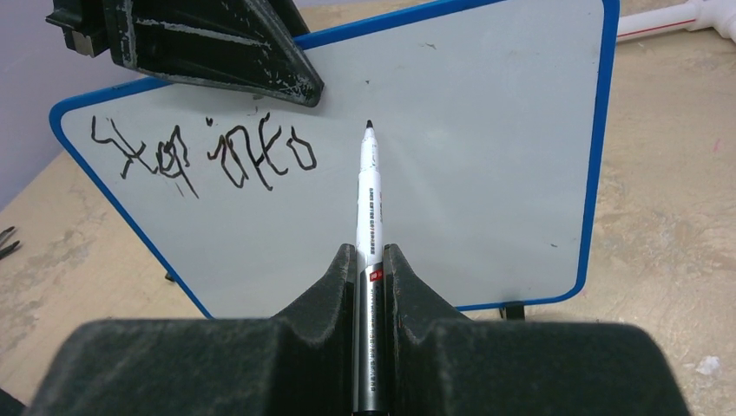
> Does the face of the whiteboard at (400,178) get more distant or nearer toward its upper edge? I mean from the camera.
Nearer.
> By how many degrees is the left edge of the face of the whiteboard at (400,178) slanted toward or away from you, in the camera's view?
4° away.
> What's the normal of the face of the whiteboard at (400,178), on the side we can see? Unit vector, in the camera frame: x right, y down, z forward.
x=-0.12, y=0.61, z=-0.78
